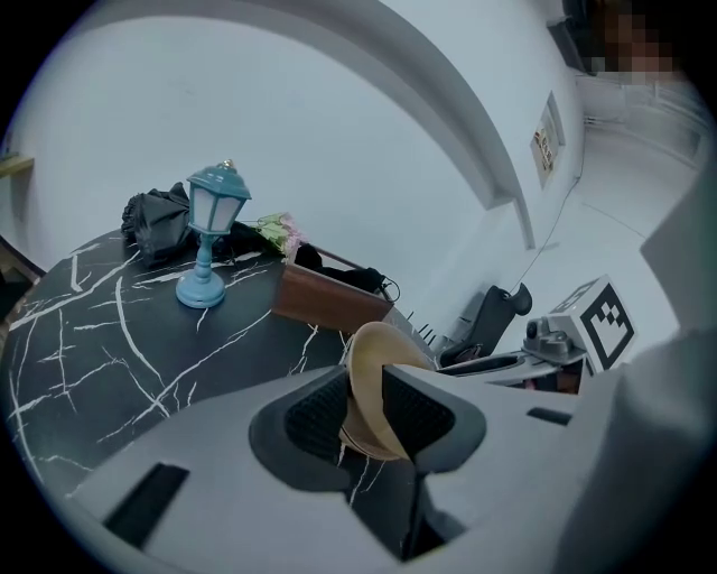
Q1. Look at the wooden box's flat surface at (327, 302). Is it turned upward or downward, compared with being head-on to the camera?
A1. Down

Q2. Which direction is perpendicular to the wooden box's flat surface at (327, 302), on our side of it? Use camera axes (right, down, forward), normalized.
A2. (0.22, 0.54, -0.81)

